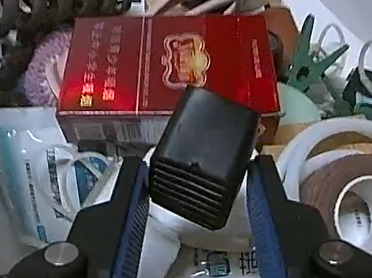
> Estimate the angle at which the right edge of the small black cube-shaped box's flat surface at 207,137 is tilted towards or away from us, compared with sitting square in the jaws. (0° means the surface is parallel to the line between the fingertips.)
2 degrees away from us
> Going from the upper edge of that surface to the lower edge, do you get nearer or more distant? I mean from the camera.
nearer
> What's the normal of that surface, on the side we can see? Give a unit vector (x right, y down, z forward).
(0.03, -0.44, -0.90)
